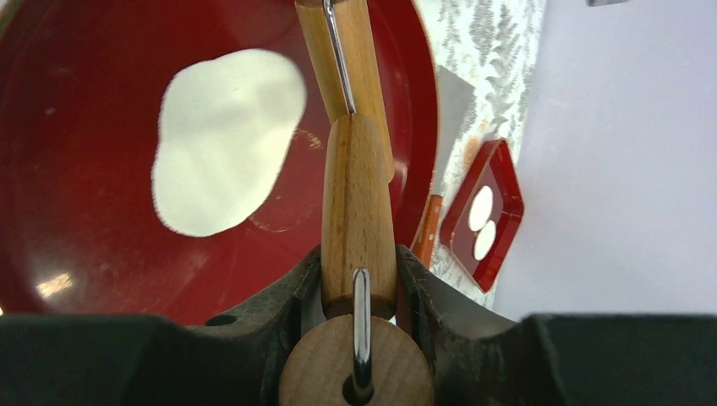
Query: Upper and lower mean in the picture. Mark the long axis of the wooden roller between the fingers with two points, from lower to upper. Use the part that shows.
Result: 361,319 and 352,114
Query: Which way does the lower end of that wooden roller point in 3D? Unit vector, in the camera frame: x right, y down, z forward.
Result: [0.04, 0.74, -0.67]
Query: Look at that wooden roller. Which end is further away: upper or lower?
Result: Upper.
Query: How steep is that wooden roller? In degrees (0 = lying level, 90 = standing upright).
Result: 39°.
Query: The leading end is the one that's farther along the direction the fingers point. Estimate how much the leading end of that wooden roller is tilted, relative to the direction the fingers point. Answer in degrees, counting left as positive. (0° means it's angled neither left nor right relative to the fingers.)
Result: 3
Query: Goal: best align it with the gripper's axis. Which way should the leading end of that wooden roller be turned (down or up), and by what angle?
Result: Turn it up by 1°.
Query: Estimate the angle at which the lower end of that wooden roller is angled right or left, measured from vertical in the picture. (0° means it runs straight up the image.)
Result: Right by 2°.
